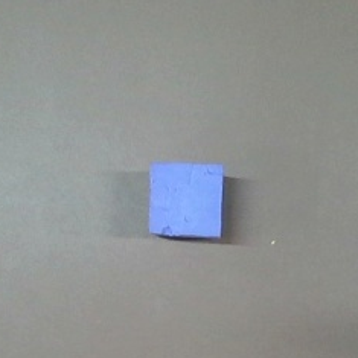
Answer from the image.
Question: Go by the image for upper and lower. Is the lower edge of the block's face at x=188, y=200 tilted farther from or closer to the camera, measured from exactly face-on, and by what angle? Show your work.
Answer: Normal (right, down, forward): x=-0.04, y=-0.12, z=-0.99
Result: closer by 5 deg

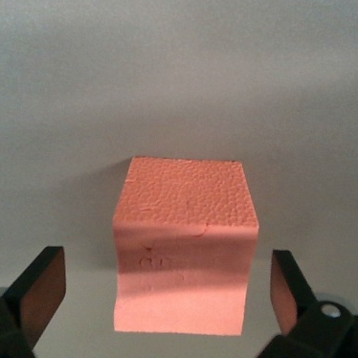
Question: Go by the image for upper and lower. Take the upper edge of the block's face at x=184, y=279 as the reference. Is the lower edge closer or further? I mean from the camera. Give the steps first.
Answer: Normal (right, down, forward): x=-0.02, y=0.46, z=-0.89
Result: further

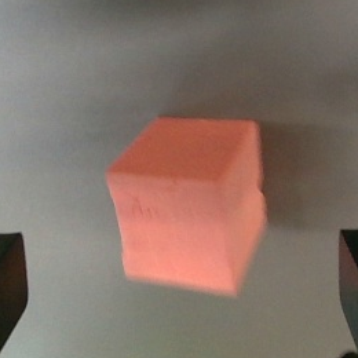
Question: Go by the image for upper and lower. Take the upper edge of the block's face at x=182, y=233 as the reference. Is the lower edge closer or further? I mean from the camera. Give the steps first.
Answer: Normal (right, down, forward): x=-0.40, y=0.42, z=-0.81
Result: further

